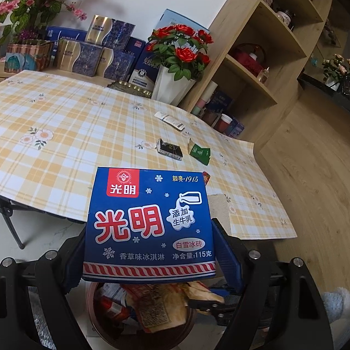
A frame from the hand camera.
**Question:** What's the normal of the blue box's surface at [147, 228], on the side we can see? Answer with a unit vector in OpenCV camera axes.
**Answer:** (0.21, -0.57, -0.79)

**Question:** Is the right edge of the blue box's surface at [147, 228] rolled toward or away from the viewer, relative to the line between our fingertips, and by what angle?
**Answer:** away from the viewer by 5°

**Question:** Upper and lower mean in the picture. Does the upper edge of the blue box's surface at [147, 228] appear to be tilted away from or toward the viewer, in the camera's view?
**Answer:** away from the viewer

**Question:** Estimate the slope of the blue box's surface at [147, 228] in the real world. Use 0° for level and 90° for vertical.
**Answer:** 22°

